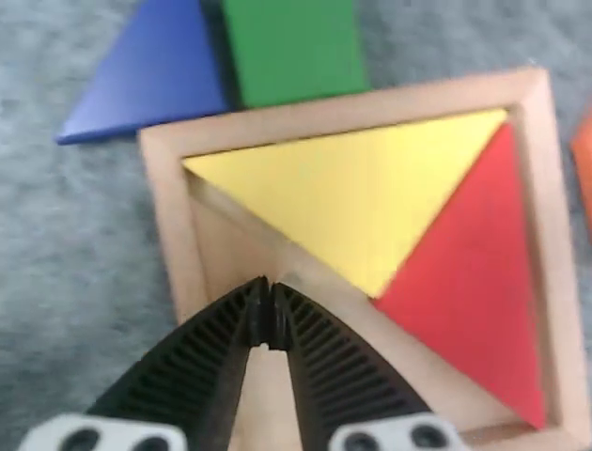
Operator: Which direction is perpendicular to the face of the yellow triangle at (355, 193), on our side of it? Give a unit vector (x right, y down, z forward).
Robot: x=0.10, y=0.02, z=-0.99
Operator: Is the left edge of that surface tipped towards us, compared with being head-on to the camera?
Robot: Yep.
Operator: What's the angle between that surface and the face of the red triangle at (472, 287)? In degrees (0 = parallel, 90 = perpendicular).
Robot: 0°.
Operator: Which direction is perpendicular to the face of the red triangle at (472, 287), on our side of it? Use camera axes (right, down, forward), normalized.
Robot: x=0.10, y=0.03, z=-0.99
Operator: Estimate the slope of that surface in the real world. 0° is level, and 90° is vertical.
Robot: 2°.
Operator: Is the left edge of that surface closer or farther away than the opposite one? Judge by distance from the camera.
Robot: Closer.
